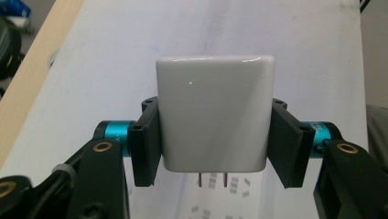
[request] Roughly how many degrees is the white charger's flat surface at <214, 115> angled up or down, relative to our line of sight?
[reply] 18° down
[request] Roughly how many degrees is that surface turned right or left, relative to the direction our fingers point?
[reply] 2° left
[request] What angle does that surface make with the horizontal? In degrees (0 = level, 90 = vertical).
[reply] 35°
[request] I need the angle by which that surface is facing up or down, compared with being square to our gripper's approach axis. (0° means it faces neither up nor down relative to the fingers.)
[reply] 2° up
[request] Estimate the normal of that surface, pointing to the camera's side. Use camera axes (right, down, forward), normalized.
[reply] [-0.04, 0.27, -0.96]
